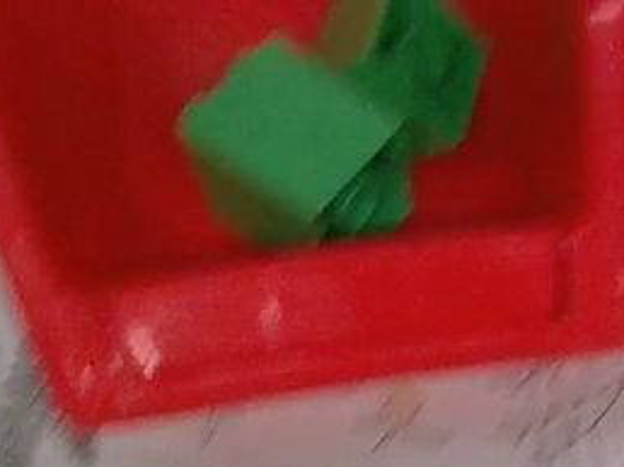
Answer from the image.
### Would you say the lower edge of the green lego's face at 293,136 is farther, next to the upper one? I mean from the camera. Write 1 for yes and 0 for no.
0

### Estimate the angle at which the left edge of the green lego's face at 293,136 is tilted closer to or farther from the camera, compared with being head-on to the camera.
12 degrees farther

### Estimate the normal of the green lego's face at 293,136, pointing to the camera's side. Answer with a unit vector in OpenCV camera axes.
x=-0.15, y=-0.56, z=-0.81

